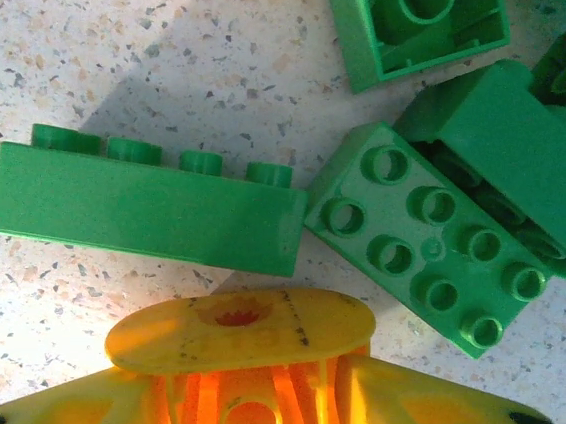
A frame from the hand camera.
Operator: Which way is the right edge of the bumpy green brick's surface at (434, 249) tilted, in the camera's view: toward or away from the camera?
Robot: away from the camera
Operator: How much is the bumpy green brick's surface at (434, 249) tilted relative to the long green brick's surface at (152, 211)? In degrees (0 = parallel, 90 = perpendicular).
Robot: 3°
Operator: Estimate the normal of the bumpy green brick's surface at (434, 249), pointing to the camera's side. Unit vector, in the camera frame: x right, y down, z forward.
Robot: [0.12, 0.16, -0.98]
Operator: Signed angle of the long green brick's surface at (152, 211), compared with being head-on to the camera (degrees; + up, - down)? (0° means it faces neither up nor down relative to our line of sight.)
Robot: -7
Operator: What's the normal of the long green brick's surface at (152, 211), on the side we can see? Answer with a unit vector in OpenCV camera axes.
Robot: [0.15, 0.12, -0.98]
